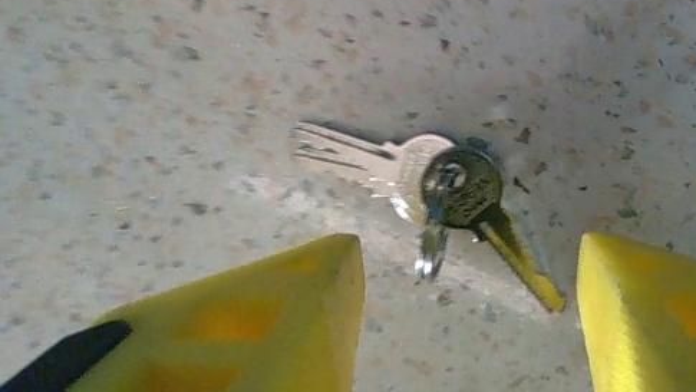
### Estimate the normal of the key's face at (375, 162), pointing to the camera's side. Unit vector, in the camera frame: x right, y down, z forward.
[-0.44, 0.30, -0.84]

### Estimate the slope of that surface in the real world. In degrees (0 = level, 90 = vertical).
1 deg

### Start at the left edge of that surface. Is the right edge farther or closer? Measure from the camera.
closer

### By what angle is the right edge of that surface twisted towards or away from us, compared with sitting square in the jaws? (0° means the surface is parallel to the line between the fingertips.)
towards us by 15 deg

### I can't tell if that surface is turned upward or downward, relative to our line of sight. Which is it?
downward

